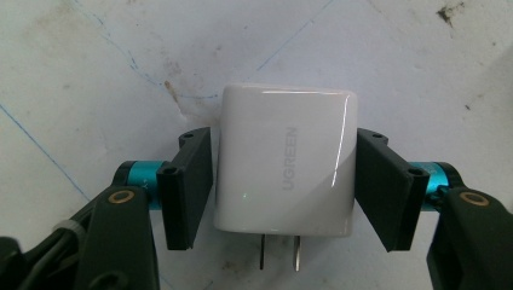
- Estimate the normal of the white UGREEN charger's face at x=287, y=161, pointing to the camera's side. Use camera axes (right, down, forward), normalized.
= (0.02, -0.02, -1.00)
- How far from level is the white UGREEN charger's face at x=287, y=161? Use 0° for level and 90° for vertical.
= 3°
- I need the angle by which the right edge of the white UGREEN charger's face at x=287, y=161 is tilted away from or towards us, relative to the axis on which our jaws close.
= 1° away from us
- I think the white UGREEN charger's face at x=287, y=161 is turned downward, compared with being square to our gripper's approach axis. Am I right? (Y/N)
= N
